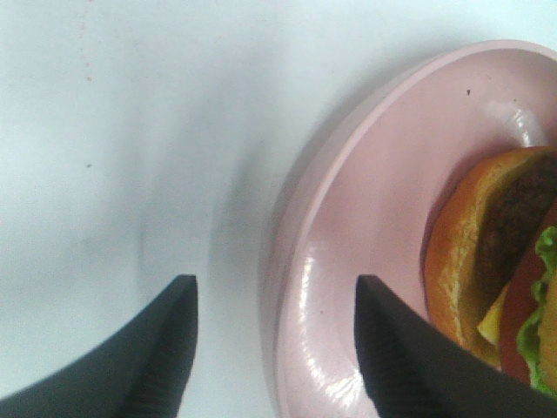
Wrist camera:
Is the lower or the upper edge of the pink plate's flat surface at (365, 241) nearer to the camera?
The upper edge
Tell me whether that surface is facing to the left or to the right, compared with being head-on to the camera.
To the right
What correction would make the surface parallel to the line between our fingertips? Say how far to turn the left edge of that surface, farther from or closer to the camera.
Turn it farther from the camera by 27°
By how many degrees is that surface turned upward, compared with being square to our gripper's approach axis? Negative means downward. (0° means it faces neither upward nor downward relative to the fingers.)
9
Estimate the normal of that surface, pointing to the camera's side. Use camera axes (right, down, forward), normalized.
(0.47, 0.21, -0.86)
